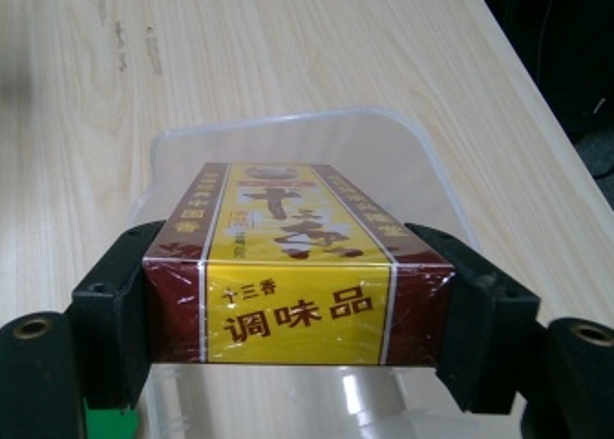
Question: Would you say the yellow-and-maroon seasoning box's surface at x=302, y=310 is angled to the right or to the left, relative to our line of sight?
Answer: to the right

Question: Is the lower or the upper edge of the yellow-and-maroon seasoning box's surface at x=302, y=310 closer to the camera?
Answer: the upper edge

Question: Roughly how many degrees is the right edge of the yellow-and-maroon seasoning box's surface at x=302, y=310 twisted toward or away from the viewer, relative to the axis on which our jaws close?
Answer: 0°

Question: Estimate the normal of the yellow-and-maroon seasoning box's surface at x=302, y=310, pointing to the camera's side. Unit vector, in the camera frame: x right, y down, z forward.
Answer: [0.16, 0.26, -0.95]

